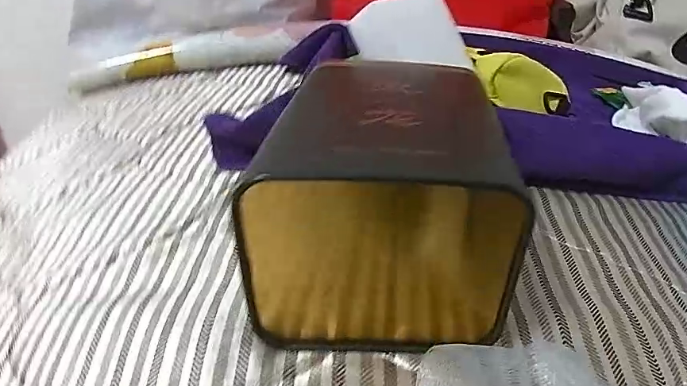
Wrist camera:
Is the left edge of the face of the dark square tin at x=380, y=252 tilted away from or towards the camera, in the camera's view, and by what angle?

2° away from the camera

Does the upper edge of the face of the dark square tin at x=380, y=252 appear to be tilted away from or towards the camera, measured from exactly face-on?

towards the camera

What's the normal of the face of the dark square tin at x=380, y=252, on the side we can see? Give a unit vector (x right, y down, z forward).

(-0.09, 0.50, -0.86)

